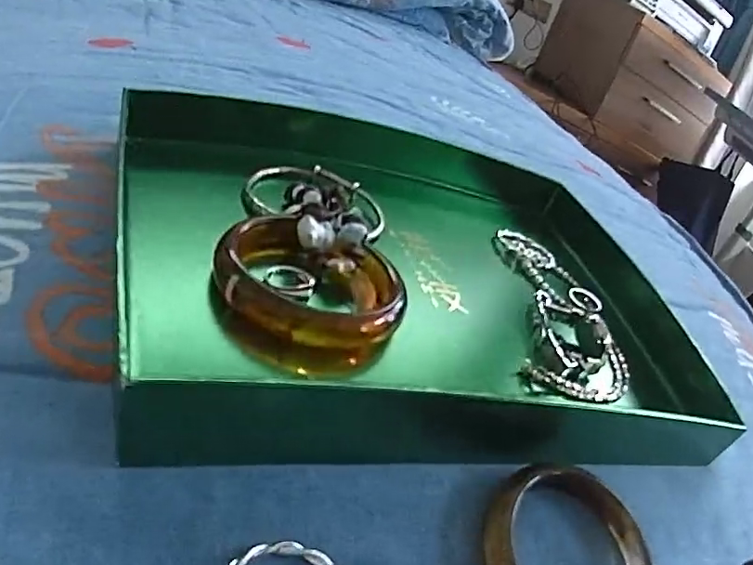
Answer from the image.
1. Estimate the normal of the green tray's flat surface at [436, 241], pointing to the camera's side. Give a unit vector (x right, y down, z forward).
(0.36, -0.77, -0.53)
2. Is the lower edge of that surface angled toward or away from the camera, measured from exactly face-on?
toward the camera
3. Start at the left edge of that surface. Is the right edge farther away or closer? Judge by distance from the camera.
farther away
